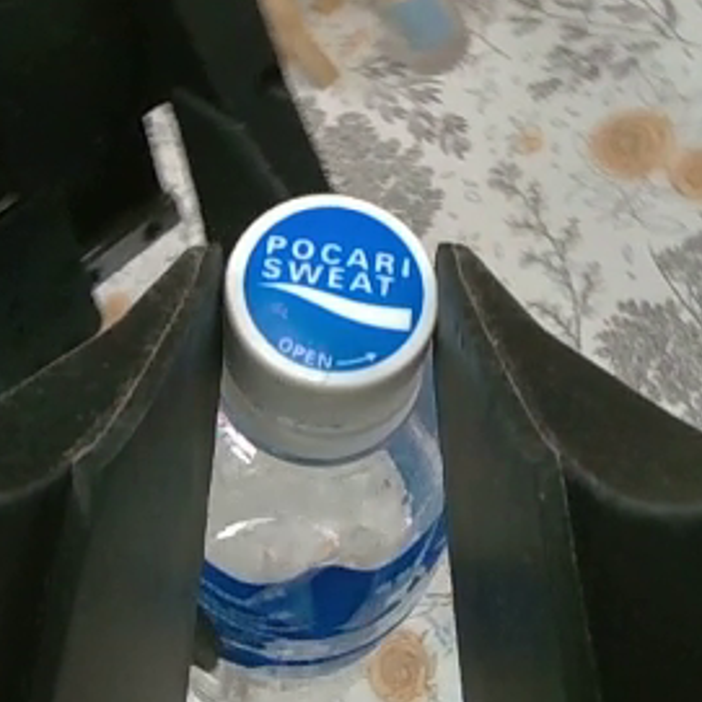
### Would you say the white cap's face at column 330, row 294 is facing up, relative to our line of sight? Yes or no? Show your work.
Normal (right, down, forward): [0.11, -0.48, -0.87]
Result: yes

